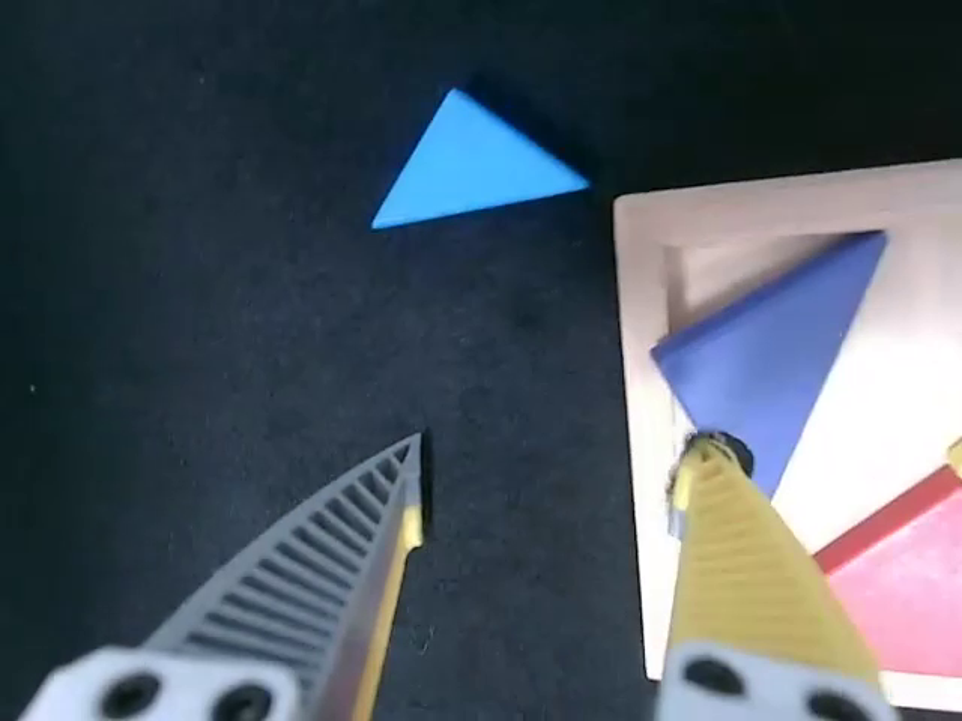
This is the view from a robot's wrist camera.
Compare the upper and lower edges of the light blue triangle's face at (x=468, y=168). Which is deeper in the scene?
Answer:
lower
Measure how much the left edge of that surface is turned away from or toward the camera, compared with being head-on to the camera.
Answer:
away by 14 deg
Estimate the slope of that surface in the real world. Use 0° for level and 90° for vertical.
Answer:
3 deg
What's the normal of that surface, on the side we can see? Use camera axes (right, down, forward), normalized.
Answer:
x=-0.21, y=0.42, z=-0.88
